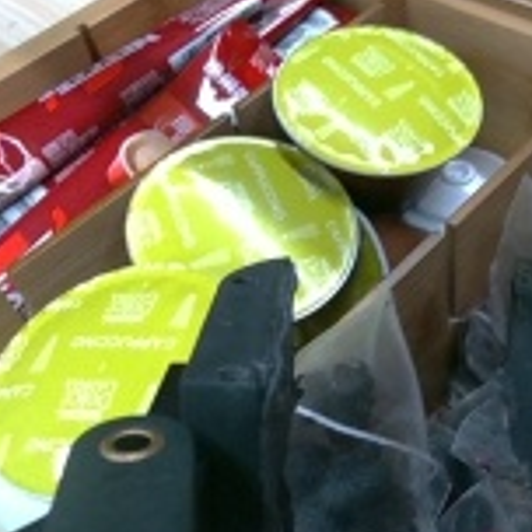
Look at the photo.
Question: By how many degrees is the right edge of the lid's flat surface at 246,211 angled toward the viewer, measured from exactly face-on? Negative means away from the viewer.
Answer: -1

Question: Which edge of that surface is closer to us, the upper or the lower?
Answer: lower

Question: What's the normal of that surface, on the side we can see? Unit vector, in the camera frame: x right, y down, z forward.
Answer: x=0.03, y=-0.51, z=-0.86

